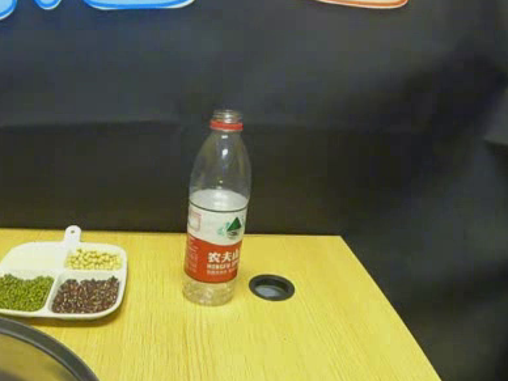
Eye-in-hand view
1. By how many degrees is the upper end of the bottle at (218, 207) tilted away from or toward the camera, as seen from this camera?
toward the camera by 13°
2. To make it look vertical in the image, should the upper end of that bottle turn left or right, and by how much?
turn it left by 6°
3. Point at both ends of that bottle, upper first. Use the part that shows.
(226, 110) and (206, 304)
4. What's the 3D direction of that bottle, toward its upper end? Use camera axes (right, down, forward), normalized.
(0.10, -0.98, -0.15)
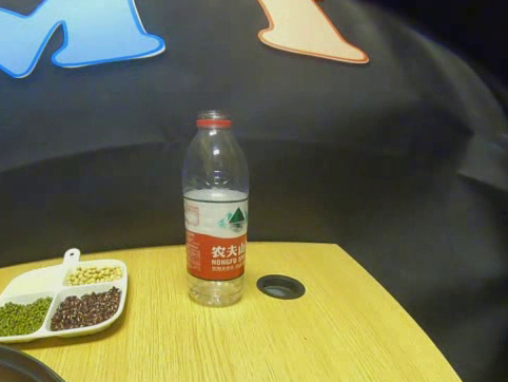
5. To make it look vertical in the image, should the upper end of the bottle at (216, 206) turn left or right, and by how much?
turn it right by 2°
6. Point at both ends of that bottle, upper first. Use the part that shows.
(210, 111) and (217, 305)
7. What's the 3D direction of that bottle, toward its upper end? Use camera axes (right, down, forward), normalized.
(0.03, -1.00, -0.05)
